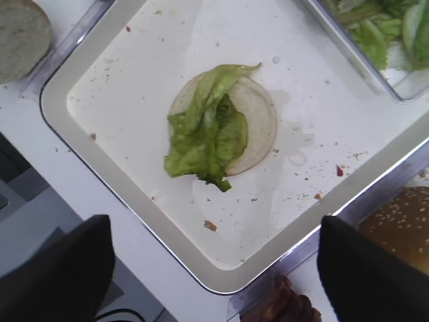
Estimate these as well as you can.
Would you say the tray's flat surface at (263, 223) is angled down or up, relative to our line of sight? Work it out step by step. Normal (right, down, forward): [-0.15, 0.19, -0.97]
Result: Down.
